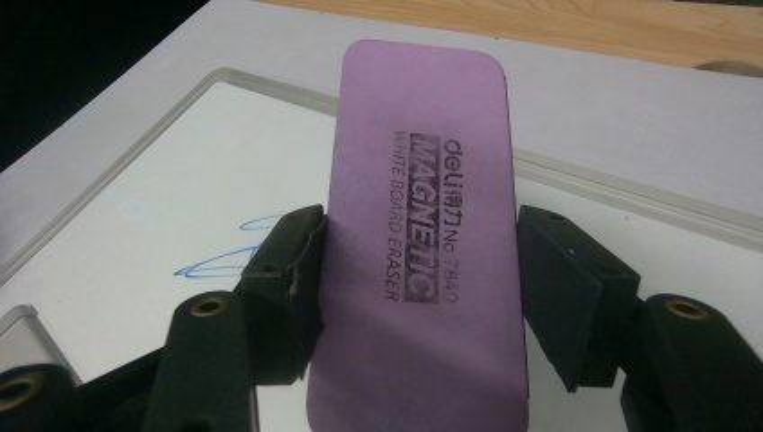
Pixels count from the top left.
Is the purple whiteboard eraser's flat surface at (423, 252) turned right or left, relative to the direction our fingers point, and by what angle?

0 degrees

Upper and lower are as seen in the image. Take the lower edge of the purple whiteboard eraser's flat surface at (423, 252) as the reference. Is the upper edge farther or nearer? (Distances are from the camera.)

farther

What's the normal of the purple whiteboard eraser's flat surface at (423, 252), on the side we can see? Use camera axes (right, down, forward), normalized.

x=0.01, y=-0.30, z=-0.95

